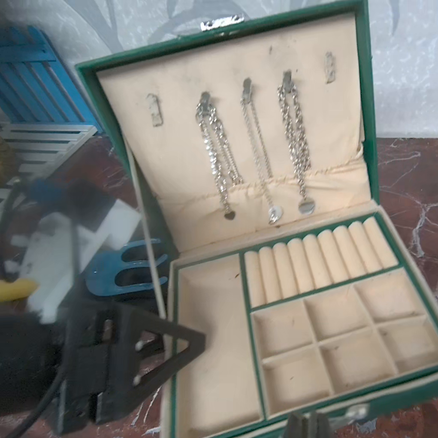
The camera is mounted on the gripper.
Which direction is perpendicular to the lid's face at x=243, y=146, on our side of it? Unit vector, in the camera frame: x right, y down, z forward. [-0.10, 0.43, -0.90]
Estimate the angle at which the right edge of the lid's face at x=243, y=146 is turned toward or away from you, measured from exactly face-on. toward by 2°
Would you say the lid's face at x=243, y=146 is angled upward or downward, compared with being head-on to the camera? down
